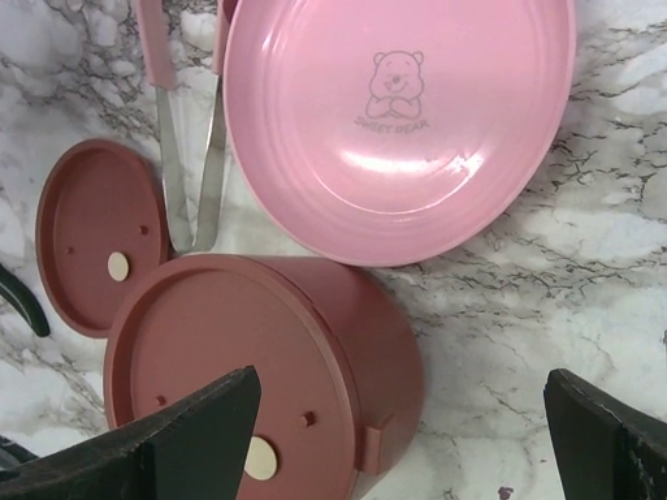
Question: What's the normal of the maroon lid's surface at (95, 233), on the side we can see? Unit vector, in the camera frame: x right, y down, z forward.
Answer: (-0.56, -0.04, -0.83)

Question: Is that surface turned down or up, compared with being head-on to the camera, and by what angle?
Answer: Up by 4°

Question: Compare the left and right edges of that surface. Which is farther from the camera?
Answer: Left

